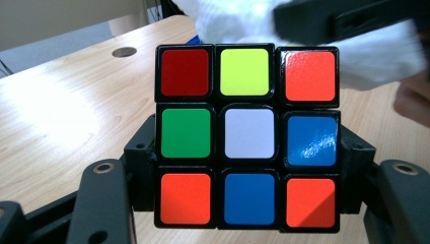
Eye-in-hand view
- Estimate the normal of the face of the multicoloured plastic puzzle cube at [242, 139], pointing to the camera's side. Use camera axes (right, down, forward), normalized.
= (-0.04, 0.04, -1.00)
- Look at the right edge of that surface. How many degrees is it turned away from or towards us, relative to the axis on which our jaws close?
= Towards by 2°
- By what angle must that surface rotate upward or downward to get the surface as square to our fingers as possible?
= Turn it down by 15°
